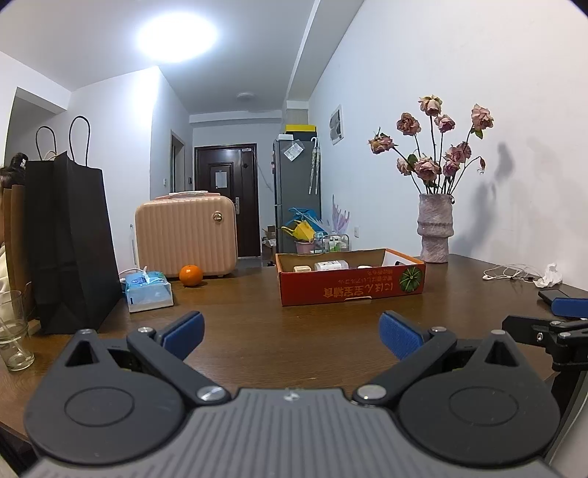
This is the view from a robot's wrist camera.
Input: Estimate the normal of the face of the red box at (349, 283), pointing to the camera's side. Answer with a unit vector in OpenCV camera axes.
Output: x=0.10, y=0.15, z=-0.98
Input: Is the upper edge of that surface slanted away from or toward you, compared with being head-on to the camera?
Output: Toward me
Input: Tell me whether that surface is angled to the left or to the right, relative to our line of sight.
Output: To the right
